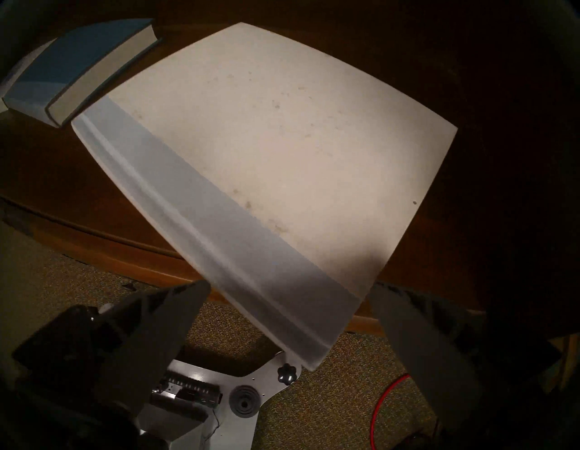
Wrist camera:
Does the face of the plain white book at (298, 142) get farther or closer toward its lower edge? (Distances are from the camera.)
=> closer
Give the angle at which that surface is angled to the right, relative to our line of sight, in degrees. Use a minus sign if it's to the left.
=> 7
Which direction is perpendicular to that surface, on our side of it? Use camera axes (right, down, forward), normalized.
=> x=0.07, y=-0.39, z=-0.92
